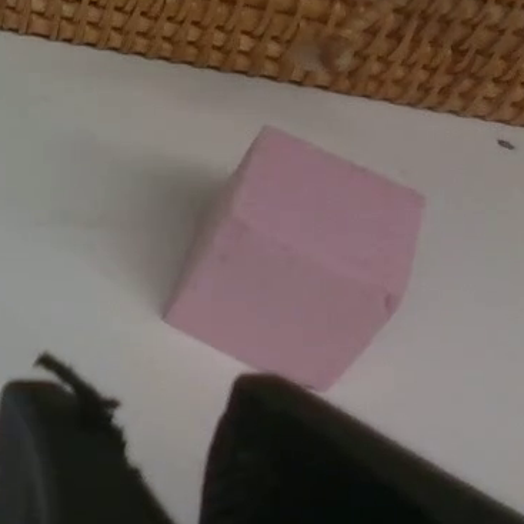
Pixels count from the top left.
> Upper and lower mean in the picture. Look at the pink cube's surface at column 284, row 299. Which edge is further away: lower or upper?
lower
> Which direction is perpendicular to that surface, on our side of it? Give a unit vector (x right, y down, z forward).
x=-0.17, y=0.61, z=-0.78
